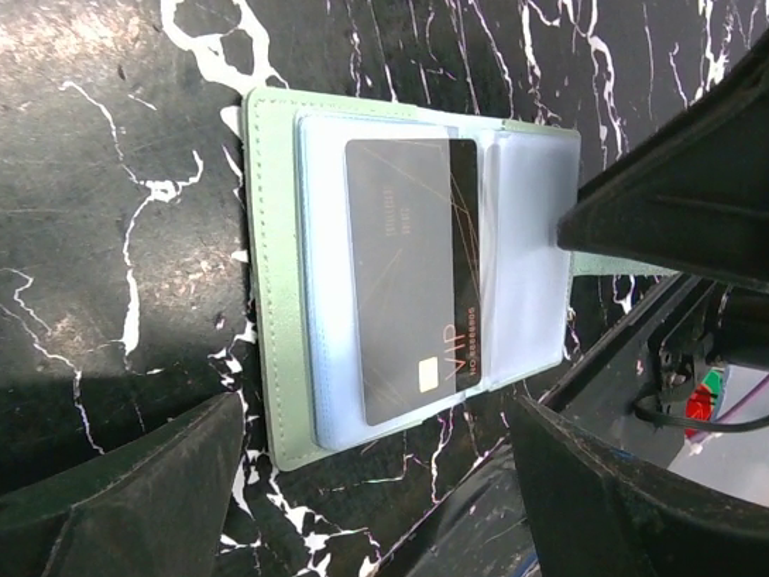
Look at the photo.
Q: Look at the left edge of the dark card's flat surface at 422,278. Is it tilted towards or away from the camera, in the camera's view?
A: towards
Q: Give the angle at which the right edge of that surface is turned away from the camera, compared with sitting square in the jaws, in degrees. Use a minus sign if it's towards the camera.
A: 39
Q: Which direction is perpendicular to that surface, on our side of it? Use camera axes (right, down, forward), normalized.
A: x=0.63, y=0.09, z=-0.77
